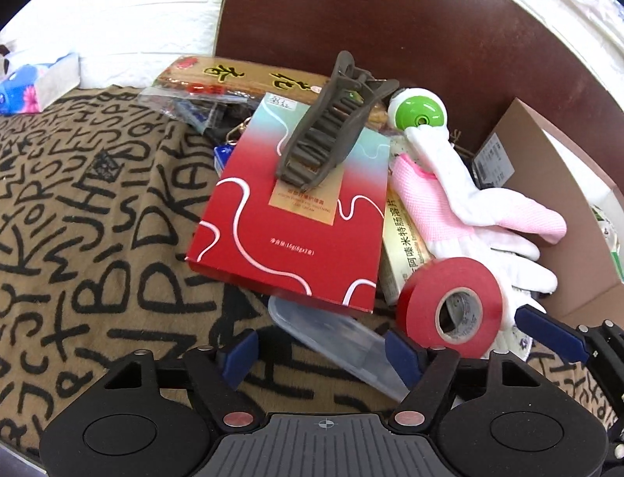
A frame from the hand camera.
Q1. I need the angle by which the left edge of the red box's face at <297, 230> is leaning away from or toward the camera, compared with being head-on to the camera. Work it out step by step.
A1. Normal (right, down, forward): x=0.27, y=-0.38, z=-0.88
Result: Toward the camera by 14°.

